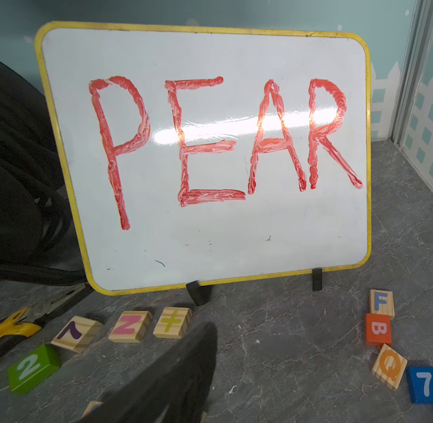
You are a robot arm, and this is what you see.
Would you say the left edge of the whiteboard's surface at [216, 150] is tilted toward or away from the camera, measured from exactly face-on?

away

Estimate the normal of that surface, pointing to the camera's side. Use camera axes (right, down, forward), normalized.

x=-0.28, y=0.19, z=-0.94

